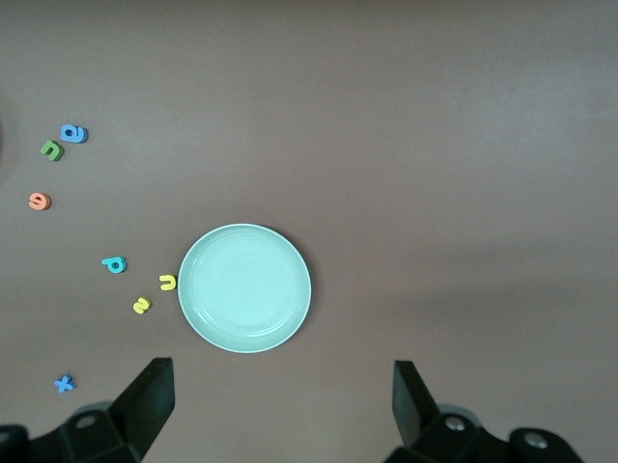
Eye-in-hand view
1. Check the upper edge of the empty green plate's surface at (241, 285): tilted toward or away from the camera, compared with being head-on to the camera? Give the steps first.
Normal (right, down, forward): (-0.03, 0.16, -0.99)
Result: Toward
